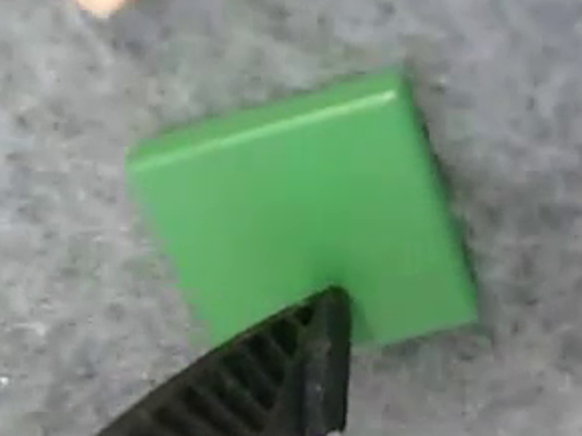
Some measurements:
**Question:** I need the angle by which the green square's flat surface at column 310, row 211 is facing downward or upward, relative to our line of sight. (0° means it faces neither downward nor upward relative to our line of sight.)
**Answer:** downward by 31°

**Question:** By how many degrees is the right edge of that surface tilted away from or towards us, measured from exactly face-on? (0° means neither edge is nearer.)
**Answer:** towards us by 8°

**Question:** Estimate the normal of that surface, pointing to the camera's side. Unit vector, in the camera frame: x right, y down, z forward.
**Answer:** x=-0.14, y=0.52, z=-0.84

